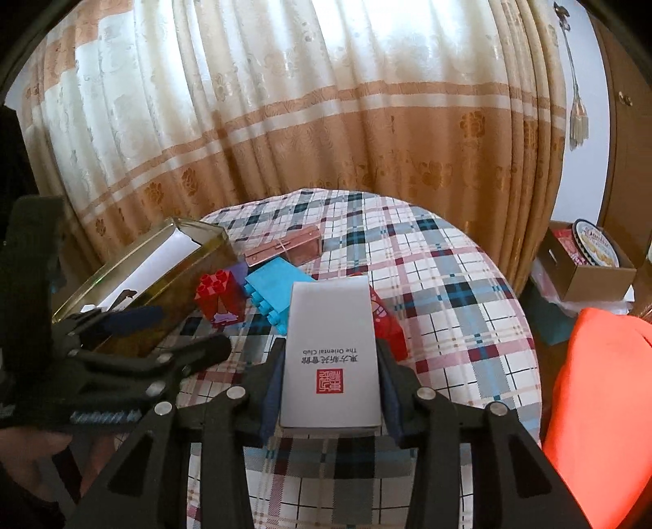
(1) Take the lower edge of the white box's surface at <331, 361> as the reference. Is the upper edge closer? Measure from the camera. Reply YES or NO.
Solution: NO
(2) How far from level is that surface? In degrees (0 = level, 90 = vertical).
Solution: 12 deg
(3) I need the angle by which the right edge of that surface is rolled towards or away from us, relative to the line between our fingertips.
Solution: towards by 8 deg
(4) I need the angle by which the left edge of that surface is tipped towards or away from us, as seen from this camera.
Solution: away by 8 deg
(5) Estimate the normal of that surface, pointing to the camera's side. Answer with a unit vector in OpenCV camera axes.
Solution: x=-0.14, y=-0.68, z=-0.72
